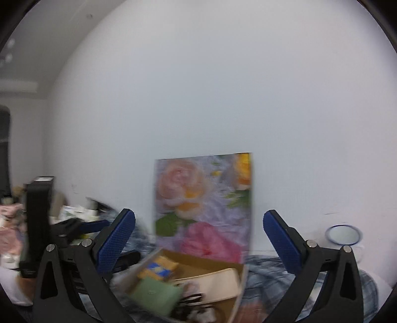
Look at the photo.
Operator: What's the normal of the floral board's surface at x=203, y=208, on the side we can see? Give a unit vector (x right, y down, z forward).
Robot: (-0.43, -0.19, -0.88)
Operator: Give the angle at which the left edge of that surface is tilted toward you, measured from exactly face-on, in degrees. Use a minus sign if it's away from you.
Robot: -24
